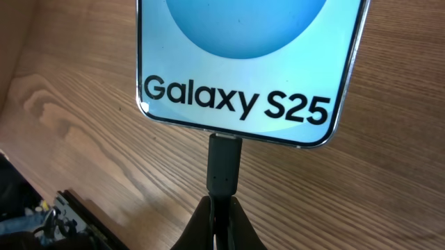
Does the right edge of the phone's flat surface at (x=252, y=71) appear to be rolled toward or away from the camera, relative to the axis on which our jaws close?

toward the camera

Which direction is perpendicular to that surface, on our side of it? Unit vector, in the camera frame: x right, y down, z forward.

x=-0.24, y=0.23, z=-0.94

